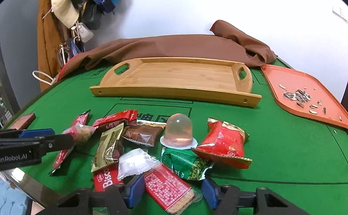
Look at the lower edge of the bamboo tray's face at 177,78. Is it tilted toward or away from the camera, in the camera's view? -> Toward
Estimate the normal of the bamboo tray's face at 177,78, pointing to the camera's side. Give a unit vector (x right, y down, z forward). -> (-0.05, -0.86, -0.50)
